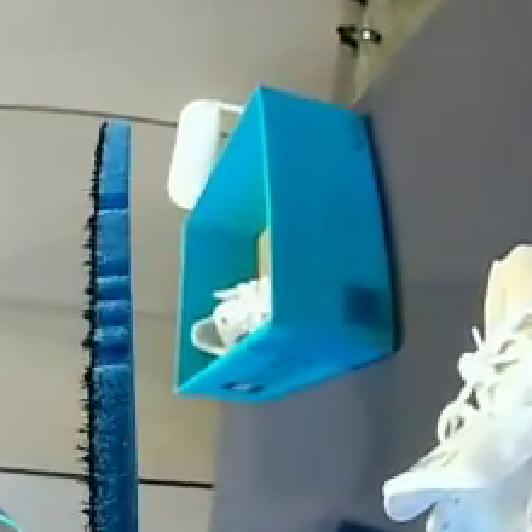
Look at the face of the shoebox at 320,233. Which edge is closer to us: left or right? left
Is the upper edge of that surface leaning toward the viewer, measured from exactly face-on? no
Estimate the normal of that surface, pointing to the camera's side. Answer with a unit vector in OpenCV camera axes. [0.39, -0.39, -0.83]
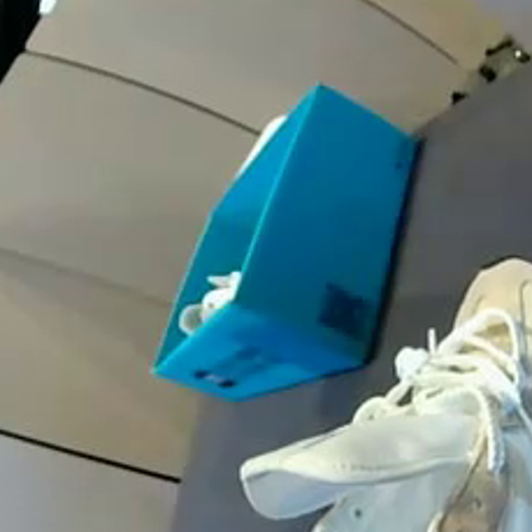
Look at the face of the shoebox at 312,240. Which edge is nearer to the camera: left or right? left
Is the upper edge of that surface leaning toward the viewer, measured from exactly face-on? no
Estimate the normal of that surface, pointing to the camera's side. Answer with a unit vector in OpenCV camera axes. [0.40, -0.34, -0.85]
